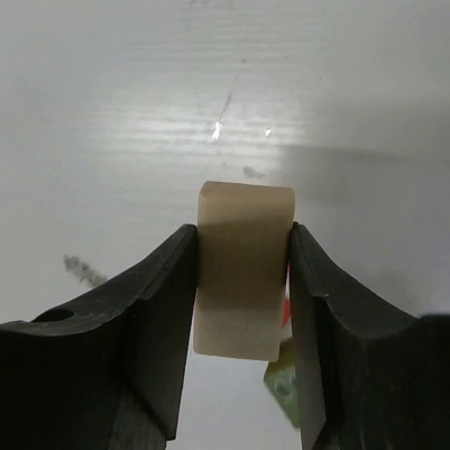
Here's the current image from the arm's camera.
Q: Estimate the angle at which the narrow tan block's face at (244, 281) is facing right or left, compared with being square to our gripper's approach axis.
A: left by 3°
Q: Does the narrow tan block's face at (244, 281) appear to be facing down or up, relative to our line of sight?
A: down
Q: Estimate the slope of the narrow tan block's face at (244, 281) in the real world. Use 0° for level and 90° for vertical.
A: 11°
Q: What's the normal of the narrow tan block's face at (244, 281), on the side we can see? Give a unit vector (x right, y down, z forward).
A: x=-0.13, y=0.37, z=-0.92
